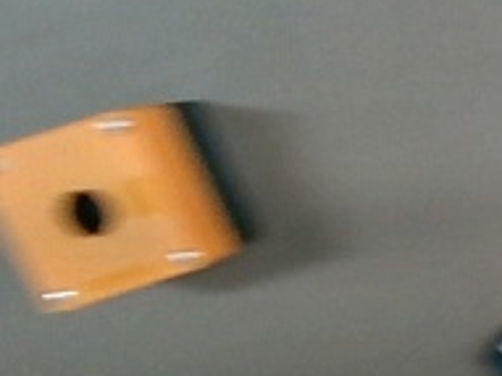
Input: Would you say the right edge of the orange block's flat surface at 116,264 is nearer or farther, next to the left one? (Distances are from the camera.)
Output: Nearer.
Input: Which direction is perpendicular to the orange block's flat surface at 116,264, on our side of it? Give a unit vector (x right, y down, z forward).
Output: [-0.40, 0.17, -0.90]
